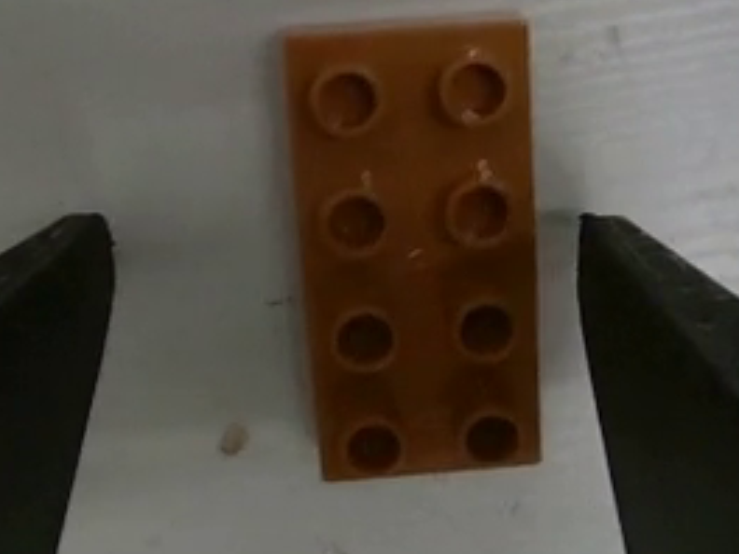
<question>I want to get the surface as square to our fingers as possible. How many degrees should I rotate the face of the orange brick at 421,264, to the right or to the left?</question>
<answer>turn it to the left by 1 degree</answer>
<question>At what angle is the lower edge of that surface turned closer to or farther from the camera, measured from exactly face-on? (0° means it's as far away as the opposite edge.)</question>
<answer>farther from the camera by 21 degrees</answer>
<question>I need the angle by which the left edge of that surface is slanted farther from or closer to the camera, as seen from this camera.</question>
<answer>closer to the camera by 3 degrees</answer>
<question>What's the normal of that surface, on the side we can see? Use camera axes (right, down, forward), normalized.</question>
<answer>[0.01, 0.36, -0.93]</answer>
